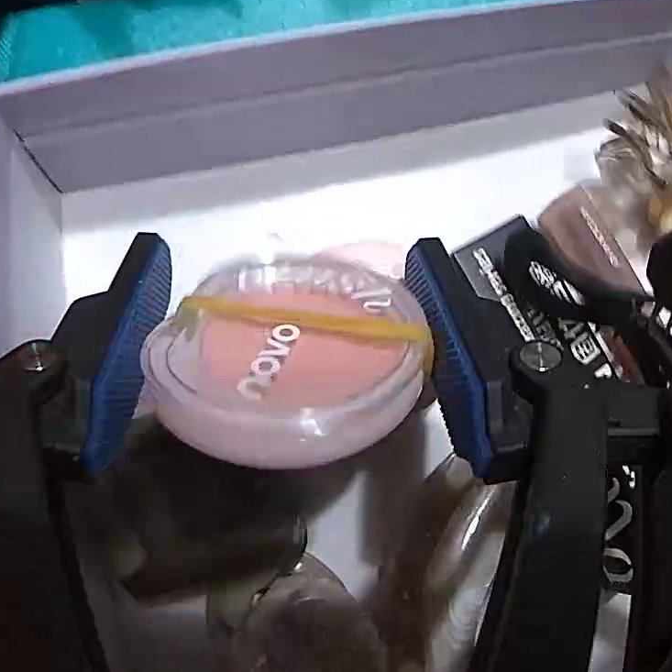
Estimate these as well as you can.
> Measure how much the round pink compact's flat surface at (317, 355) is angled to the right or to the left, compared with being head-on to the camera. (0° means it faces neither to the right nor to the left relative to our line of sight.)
5° left
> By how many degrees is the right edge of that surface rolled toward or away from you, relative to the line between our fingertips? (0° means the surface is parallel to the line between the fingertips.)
7° toward
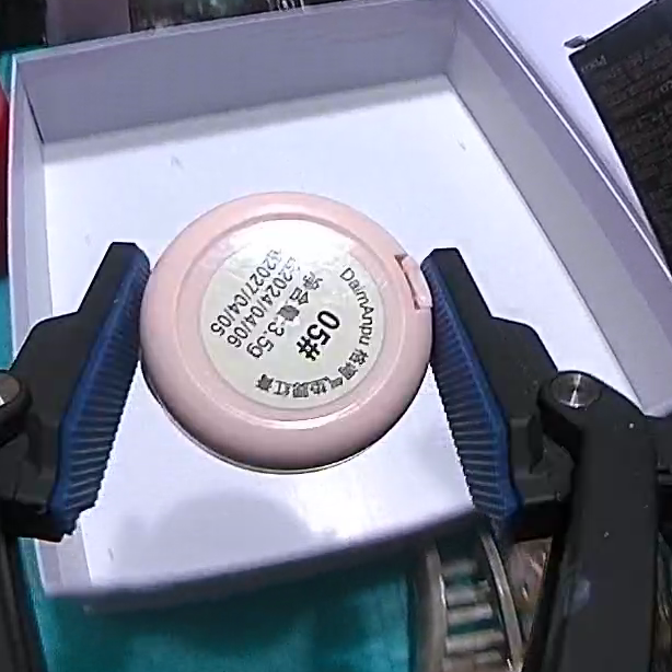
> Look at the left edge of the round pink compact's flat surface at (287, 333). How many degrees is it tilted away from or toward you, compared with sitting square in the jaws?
1° toward
